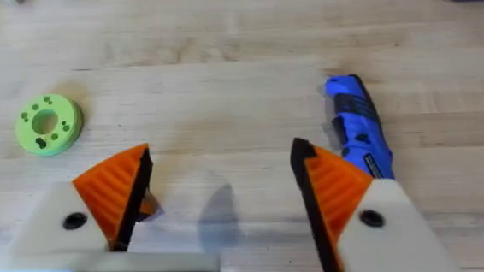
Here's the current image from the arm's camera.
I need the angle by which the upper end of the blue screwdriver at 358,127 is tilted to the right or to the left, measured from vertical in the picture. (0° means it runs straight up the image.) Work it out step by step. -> Ends: upper 337,73; lower 380,182
Result: 22° left
